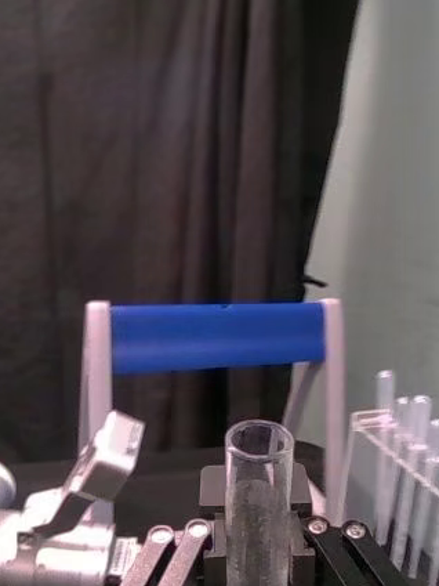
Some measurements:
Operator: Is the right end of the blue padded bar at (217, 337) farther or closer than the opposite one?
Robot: Farther
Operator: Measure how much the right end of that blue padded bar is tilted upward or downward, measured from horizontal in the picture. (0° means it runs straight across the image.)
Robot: 3 deg up
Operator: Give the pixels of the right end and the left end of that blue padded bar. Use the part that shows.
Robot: (323, 331) and (111, 344)
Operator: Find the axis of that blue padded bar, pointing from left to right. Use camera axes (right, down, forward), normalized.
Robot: [0.94, -0.03, 0.35]
